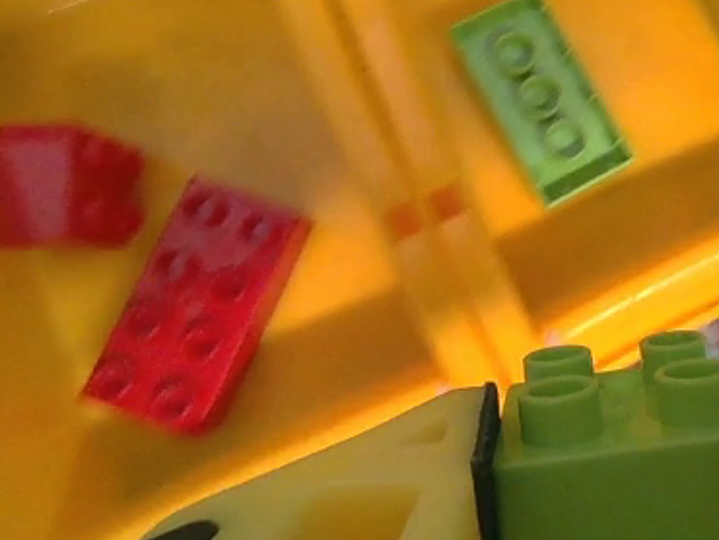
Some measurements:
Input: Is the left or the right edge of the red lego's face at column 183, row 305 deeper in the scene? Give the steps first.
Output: Normal (right, down, forward): (-0.14, -0.03, -0.99)
Result: The left edge
